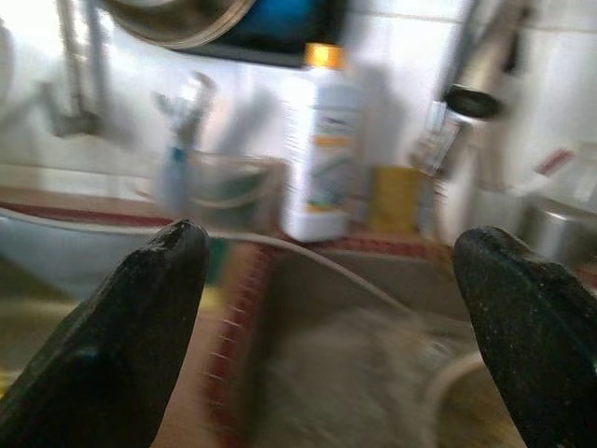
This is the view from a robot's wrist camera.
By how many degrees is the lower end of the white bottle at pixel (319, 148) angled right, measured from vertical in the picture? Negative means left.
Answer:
-2
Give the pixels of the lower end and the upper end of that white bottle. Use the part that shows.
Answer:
(316, 242) and (323, 44)
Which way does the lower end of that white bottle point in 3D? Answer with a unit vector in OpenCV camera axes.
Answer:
(-0.02, 0.97, 0.26)
